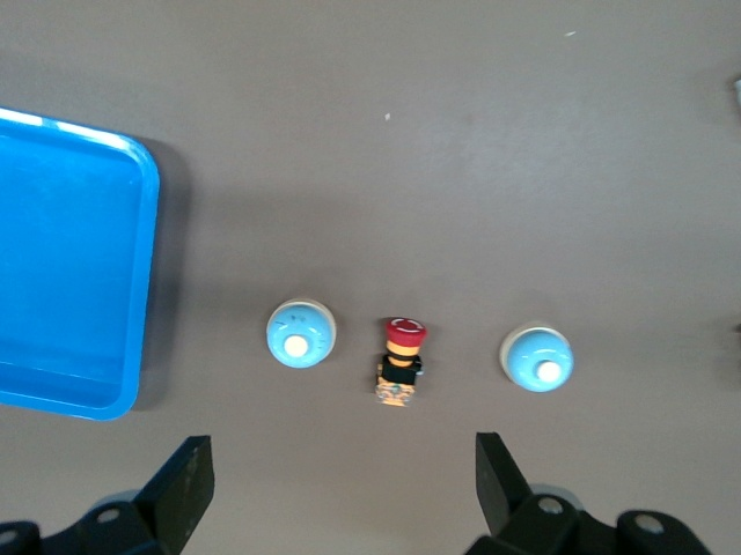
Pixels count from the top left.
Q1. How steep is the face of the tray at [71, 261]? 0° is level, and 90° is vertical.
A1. 0 degrees

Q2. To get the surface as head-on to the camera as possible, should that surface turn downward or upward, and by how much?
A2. Turn it 14 degrees upward

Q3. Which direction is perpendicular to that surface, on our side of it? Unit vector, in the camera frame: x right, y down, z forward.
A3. (-0.01, 0.23, -0.97)

